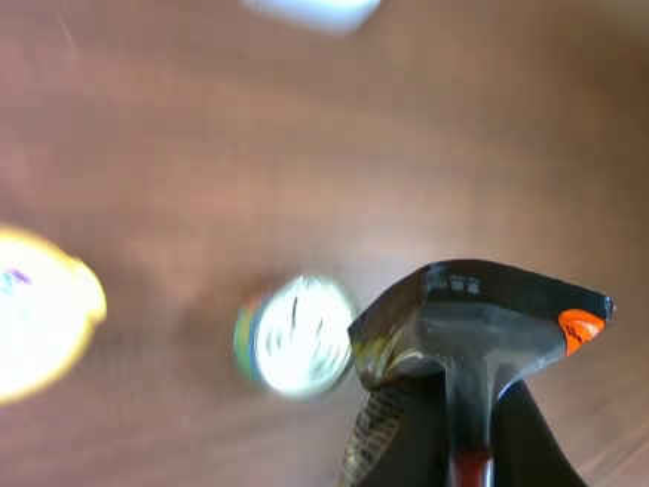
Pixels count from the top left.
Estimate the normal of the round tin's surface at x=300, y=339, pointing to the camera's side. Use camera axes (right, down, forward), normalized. x=0.50, y=0.00, z=-0.87
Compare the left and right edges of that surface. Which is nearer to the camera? Left.
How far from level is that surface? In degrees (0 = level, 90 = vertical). 4 degrees.
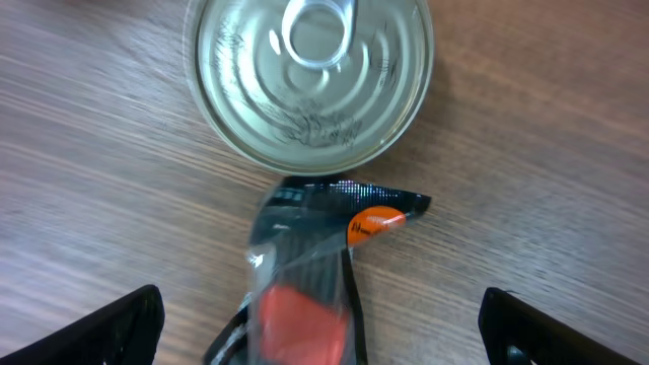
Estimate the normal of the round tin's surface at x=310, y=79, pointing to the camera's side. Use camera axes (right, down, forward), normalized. x=-0.03, y=0.18, z=-0.98
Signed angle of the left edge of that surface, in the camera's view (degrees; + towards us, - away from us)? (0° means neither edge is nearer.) -4
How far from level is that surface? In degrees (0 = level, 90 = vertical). 5 degrees.
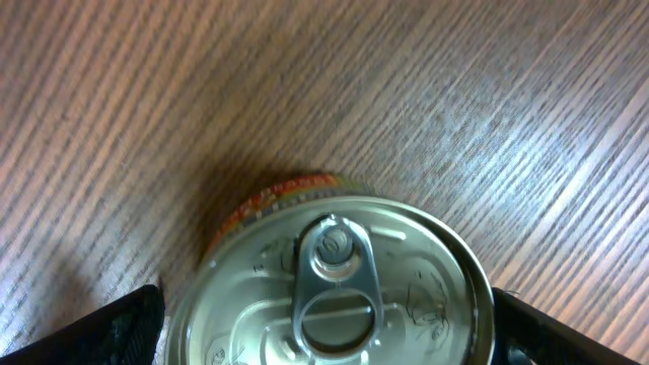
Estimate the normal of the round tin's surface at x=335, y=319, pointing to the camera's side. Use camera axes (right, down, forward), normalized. x=0.16, y=0.20, z=-0.97
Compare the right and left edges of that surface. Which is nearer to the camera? Left.
